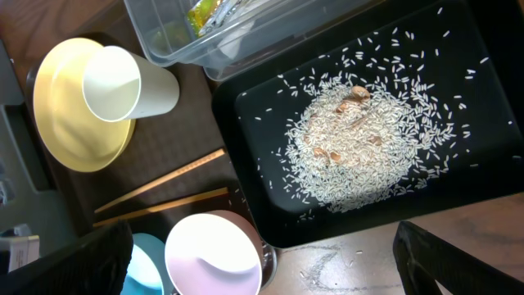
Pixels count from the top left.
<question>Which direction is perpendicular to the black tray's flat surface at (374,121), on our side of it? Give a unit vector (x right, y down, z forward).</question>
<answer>[-0.30, 0.10, -0.95]</answer>
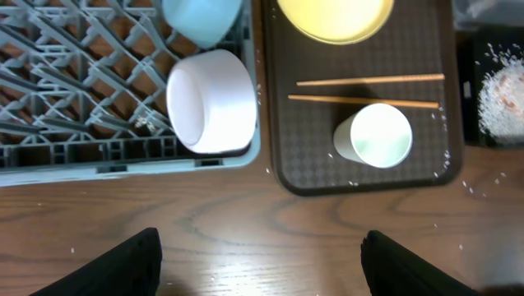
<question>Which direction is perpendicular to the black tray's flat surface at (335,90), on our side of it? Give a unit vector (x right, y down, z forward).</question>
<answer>[0.13, -0.04, -0.99]</answer>
